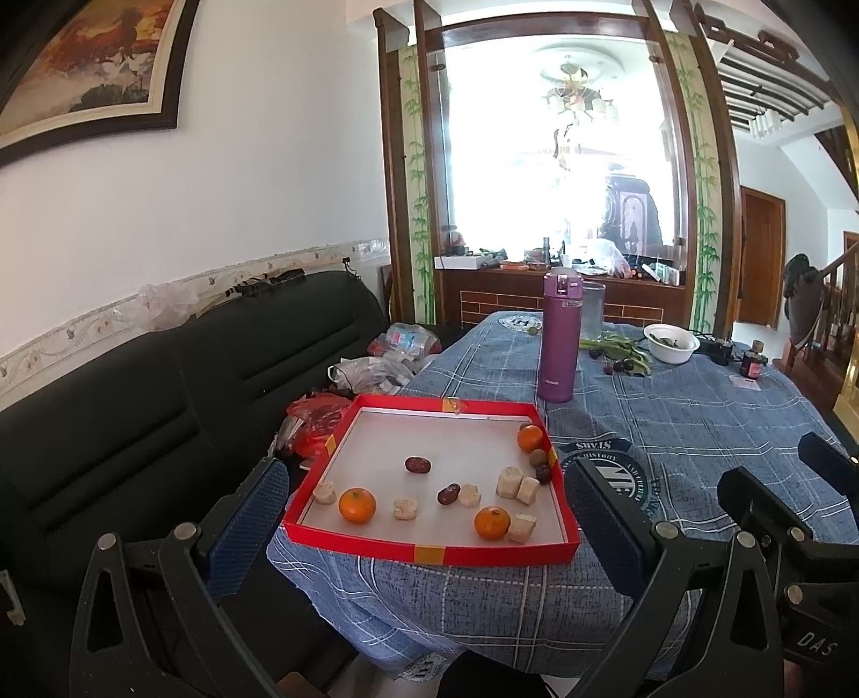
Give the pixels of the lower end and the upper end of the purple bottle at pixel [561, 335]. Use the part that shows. [554, 403] and [564, 268]
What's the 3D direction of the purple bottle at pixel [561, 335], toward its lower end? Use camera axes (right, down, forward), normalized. x=0.07, y=0.93, z=0.36
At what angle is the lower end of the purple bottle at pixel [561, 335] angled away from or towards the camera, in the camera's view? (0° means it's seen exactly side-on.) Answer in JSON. {"direction": "away", "degrees": 19}
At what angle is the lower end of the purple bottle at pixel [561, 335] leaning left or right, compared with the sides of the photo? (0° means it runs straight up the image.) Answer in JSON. {"direction": "left", "degrees": 4}
